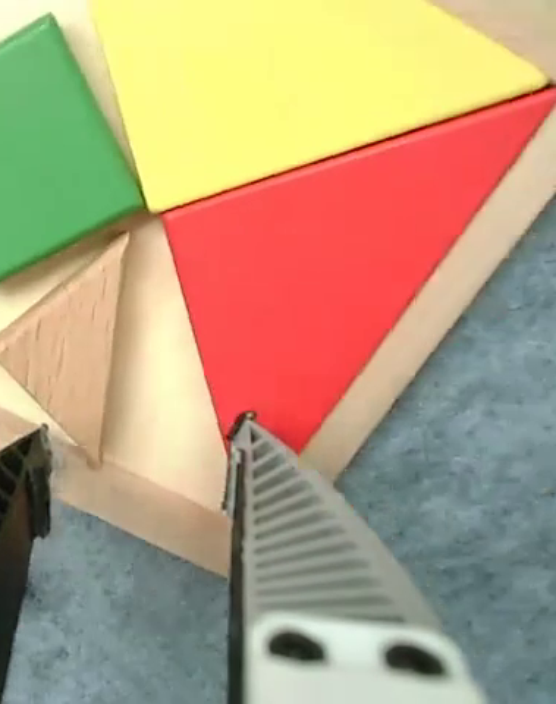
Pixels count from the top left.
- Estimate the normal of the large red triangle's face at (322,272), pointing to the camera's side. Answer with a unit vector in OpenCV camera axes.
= [0.23, 0.36, -0.90]
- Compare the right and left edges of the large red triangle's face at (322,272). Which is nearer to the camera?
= The left edge
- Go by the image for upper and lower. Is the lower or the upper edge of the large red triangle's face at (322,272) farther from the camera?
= The lower edge
